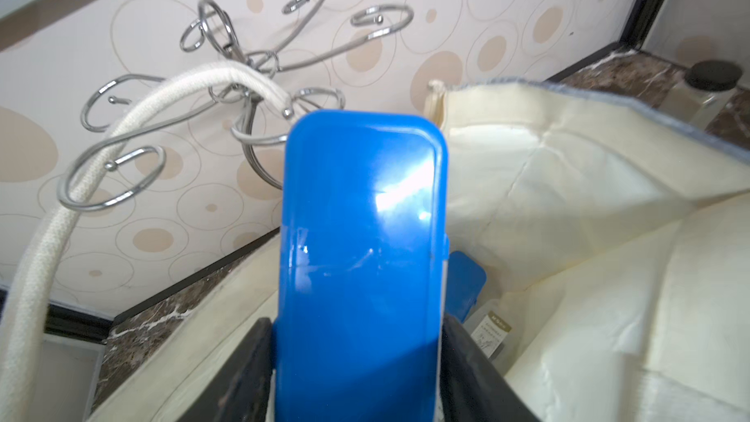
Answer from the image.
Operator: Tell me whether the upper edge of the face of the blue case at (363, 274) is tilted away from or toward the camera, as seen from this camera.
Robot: toward the camera
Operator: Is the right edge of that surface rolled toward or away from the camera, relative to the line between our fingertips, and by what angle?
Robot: 3 deg toward the camera
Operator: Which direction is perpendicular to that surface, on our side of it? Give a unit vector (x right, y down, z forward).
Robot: x=0.03, y=0.08, z=-1.00
